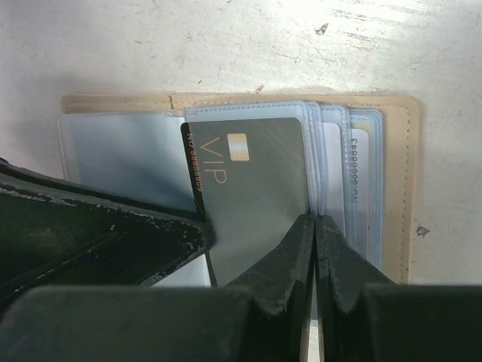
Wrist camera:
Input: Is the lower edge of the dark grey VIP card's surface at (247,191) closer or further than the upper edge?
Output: Further.
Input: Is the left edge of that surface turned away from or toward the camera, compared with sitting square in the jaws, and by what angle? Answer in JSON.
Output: {"direction": "away", "degrees": 16}
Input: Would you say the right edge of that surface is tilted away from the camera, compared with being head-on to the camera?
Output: No.
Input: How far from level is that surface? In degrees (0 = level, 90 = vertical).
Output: 2°.
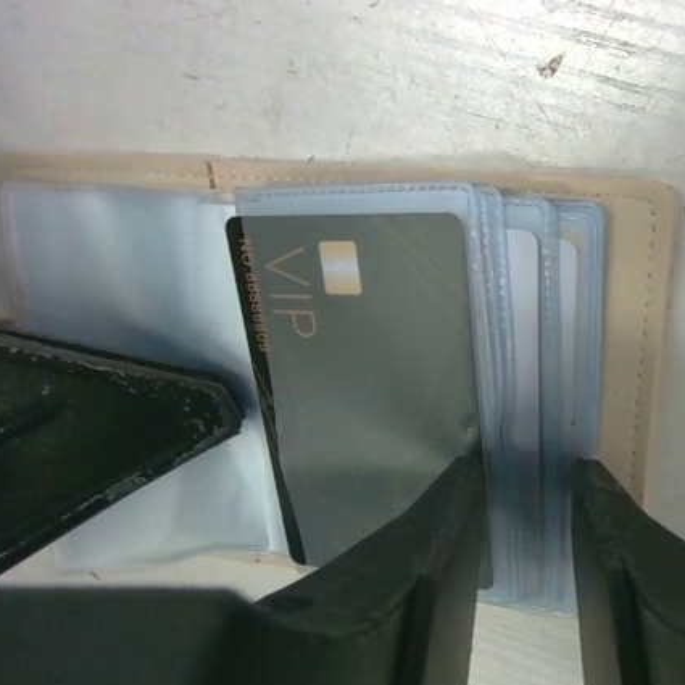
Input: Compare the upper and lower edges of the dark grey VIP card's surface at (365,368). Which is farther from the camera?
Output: The lower edge.
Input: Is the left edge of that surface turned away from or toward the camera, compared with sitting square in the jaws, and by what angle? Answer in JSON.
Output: {"direction": "away", "degrees": 12}
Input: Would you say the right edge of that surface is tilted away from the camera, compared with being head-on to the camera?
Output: No.
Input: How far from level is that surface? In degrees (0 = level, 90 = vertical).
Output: 2°.
